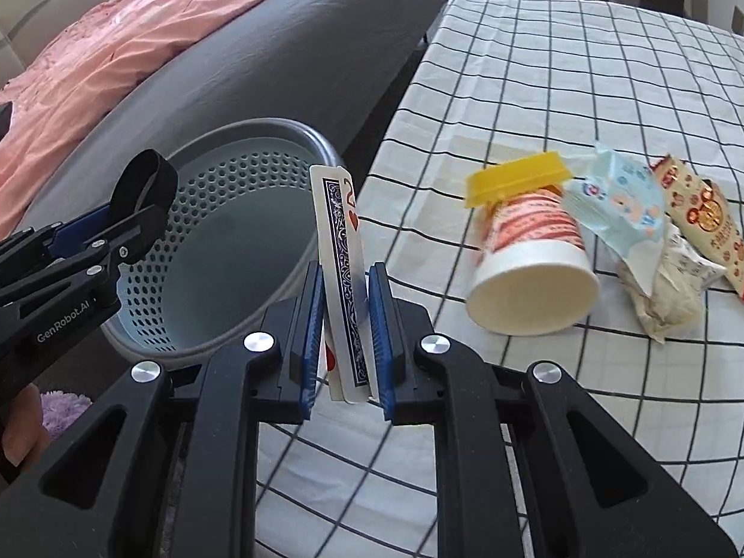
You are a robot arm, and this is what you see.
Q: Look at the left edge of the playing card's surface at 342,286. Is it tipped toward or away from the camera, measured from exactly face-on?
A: toward the camera
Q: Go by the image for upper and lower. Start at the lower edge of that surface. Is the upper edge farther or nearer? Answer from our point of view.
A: farther
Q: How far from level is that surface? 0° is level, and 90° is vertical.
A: 47°
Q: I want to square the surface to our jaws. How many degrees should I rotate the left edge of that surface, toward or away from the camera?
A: turn it 33° away from the camera
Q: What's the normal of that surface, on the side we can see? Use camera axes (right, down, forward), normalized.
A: (0.59, -0.25, -0.76)
